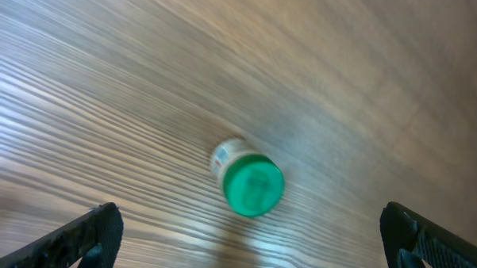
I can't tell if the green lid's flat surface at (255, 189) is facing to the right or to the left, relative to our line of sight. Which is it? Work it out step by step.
Normal (right, down, forward): (0.30, 0.30, -0.90)
Result: To the right.
